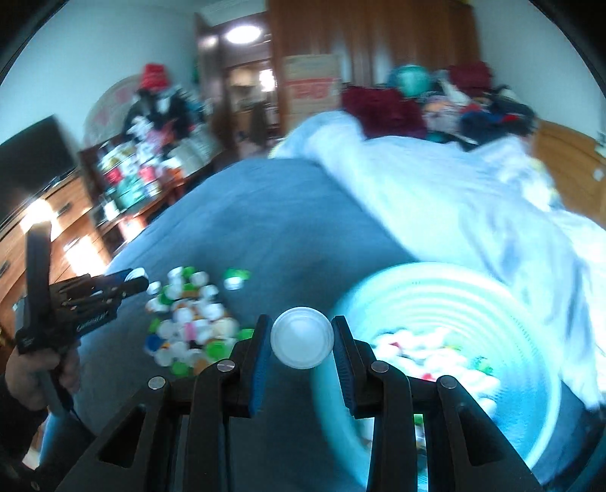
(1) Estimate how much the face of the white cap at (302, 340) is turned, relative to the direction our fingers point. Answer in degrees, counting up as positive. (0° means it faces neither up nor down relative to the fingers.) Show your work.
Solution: Normal (right, down, forward): [-0.07, -0.36, -0.93]
Fingers: [-0.02, -0.19, 0.98]
Result: 32
